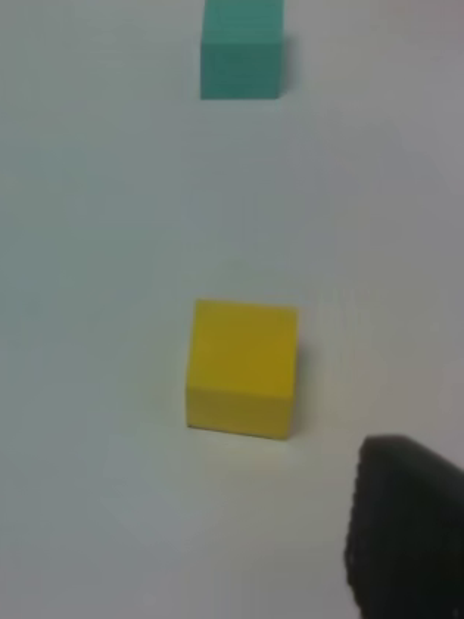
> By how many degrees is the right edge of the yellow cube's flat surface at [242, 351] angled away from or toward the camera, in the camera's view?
3 deg away
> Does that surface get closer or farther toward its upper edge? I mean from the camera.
Farther
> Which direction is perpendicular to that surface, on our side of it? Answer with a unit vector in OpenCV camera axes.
(0.03, -0.54, -0.84)
